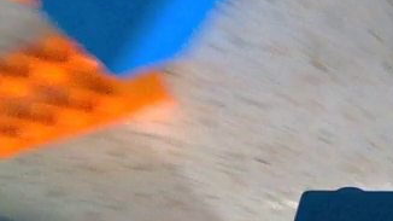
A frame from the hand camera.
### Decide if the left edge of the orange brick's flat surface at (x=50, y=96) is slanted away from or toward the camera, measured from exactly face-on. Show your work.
Normal (right, down, forward): (-0.54, 0.30, -0.79)
Result: away

